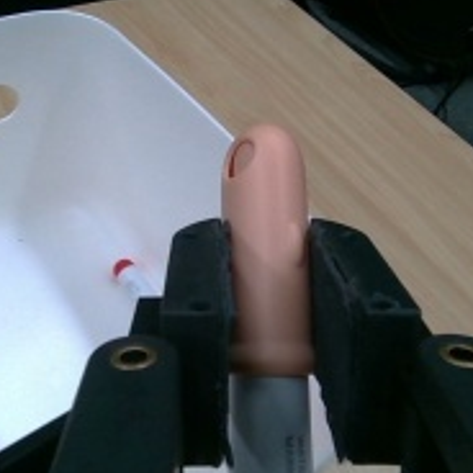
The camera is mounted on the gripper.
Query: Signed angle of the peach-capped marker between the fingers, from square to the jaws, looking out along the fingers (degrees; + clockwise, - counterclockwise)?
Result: -1
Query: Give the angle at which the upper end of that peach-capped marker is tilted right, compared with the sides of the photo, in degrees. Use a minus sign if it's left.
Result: -3
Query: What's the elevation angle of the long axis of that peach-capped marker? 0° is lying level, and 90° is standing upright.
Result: 16°
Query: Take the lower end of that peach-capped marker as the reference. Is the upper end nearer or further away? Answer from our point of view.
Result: further away
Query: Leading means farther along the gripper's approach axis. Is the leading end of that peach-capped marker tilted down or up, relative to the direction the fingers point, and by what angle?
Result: 49° up
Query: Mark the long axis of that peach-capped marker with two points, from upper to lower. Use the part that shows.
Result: (263, 124) and (275, 376)
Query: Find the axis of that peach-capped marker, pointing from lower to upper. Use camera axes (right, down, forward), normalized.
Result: (-0.02, -0.92, 0.38)
